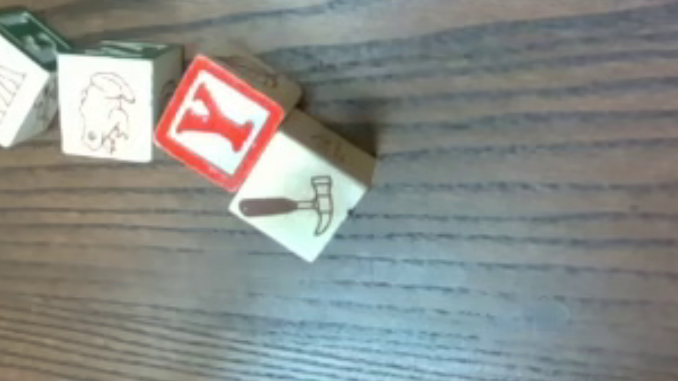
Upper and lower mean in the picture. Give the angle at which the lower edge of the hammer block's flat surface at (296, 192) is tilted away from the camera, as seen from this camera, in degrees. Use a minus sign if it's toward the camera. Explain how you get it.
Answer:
Normal (right, down, forward): [-0.11, 0.27, -0.96]
Result: 16
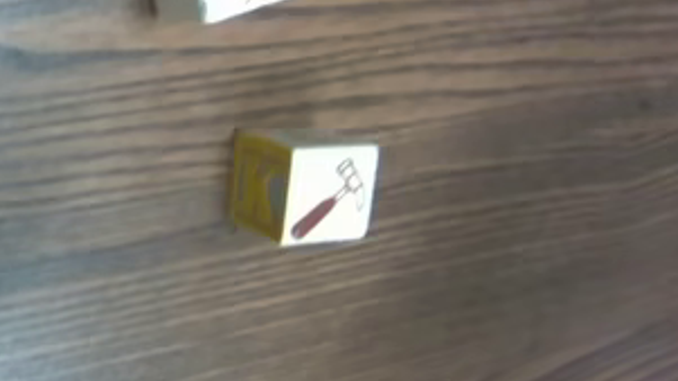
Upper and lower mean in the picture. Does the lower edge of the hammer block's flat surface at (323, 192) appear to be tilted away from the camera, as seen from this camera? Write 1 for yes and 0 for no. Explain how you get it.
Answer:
Normal (right, down, forward): [0.63, 0.27, -0.73]
Result: 1
